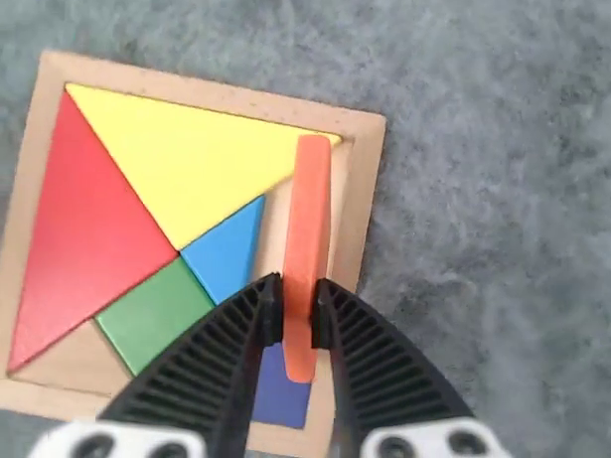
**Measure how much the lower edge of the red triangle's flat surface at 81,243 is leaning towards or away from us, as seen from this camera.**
0 deg

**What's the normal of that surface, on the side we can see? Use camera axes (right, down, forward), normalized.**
[-0.02, -0.03, -1.00]

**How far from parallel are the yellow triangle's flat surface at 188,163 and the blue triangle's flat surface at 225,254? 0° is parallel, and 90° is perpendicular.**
1 deg

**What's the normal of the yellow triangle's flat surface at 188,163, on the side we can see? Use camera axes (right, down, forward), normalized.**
[0.00, -0.03, -1.00]

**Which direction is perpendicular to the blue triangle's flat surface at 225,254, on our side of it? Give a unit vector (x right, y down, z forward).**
[0.02, -0.03, -1.00]

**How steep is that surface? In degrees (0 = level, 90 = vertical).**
2 deg

